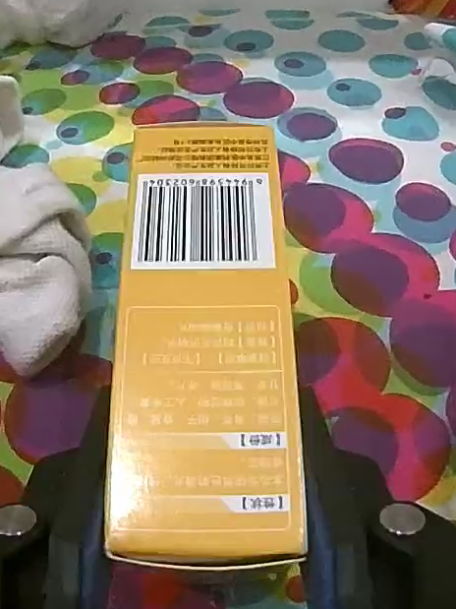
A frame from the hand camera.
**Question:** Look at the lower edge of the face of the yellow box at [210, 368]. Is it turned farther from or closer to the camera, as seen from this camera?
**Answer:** Closer.

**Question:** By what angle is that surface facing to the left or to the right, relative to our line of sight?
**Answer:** 0°.

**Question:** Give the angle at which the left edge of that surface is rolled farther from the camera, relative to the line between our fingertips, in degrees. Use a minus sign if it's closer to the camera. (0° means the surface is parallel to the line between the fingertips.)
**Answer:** 1

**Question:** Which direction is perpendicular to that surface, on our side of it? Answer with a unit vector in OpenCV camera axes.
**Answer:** x=0.02, y=-0.45, z=-0.89

